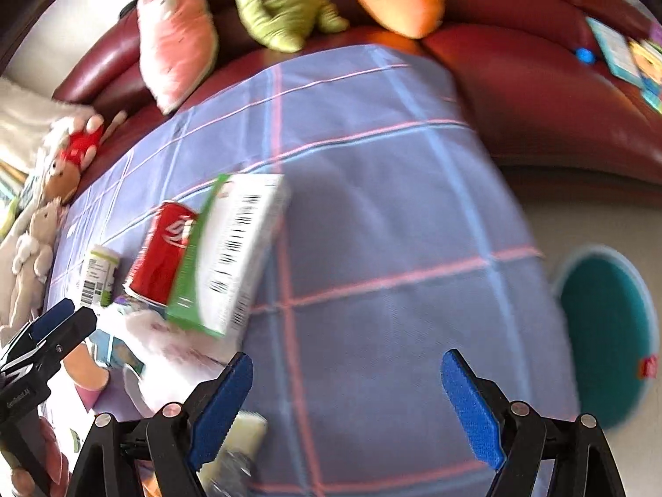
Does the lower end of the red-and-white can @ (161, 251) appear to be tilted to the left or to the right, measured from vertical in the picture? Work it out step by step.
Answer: Ends: lower (144, 300); upper (182, 204)
Result: left
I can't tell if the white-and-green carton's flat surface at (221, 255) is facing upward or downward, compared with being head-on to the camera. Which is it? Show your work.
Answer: Normal (right, down, forward): (-0.21, -0.43, -0.88)
Result: up
